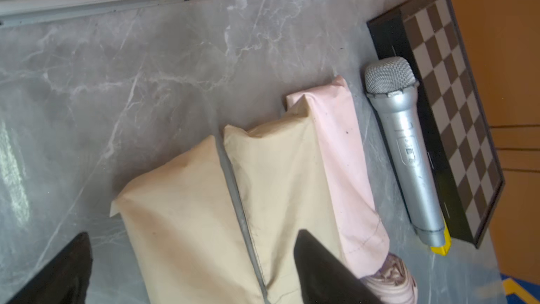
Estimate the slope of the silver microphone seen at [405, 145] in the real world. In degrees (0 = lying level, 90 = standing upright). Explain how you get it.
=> Ends: lower [433, 246]; upper [382, 59]
Axis, upper to lower (right, down, forward): (0.31, 0.85, 0.41)
Up: (0.68, 0.02, -0.73)
Result: 4 degrees
